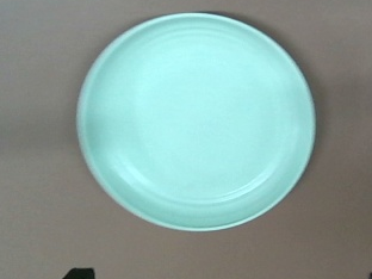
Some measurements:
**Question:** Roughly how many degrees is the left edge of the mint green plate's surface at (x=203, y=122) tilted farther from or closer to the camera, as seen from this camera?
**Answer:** 4° farther from the camera.

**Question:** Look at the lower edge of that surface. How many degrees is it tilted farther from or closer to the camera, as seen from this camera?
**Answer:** 20° farther from the camera.

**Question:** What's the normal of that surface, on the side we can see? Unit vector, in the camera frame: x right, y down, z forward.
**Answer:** x=-0.10, y=0.37, z=-0.92

